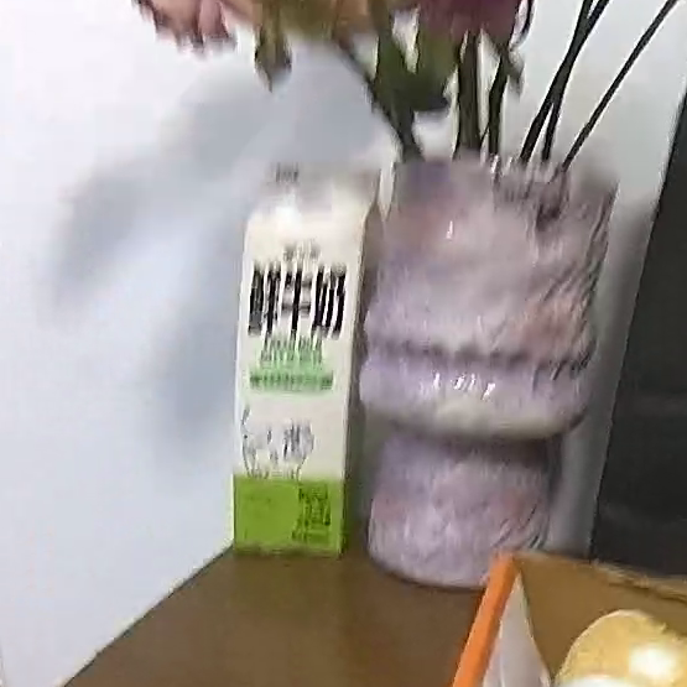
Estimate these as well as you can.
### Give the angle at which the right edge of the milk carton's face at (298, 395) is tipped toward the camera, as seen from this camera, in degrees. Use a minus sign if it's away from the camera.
15

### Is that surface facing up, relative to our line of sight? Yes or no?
No

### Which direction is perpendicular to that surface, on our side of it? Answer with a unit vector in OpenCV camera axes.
(-0.21, 0.15, -0.97)

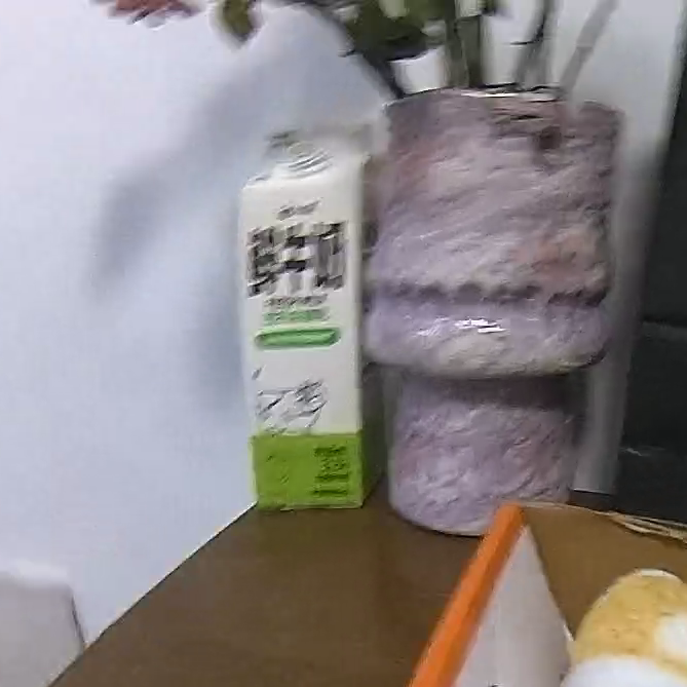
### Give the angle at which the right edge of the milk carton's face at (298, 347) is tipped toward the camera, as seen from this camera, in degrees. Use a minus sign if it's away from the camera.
21

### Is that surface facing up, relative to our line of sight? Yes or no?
No

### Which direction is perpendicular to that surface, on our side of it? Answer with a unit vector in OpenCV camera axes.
(-0.30, 0.18, -0.94)

